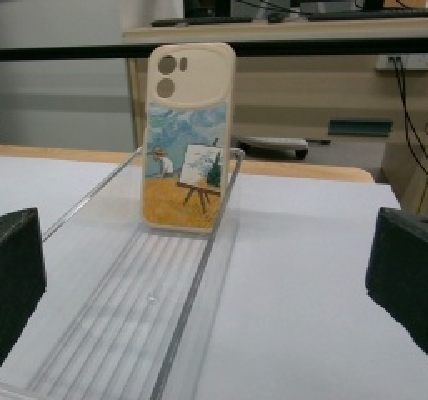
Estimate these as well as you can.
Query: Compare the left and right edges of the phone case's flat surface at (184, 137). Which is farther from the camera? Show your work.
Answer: Normal (right, down, forward): x=-0.17, y=0.04, z=-0.98
Result: left
